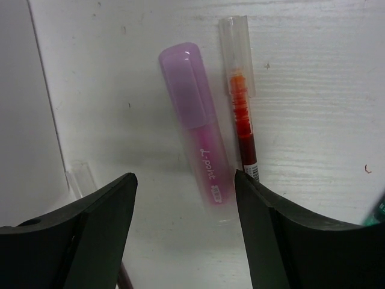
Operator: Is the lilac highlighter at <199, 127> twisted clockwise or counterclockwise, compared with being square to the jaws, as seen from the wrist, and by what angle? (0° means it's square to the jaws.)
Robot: Counterclockwise by 18 deg.
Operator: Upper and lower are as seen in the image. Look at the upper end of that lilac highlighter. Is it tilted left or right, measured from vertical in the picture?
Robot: Left.
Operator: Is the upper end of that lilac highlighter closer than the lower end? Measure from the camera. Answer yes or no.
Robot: Yes.
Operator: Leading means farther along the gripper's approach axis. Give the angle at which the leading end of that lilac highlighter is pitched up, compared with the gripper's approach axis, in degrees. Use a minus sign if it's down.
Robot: 59
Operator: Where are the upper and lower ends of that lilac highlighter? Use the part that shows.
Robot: <175, 45> and <222, 204>
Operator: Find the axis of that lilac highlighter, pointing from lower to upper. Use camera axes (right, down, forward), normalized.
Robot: [-0.28, -0.91, -0.31]
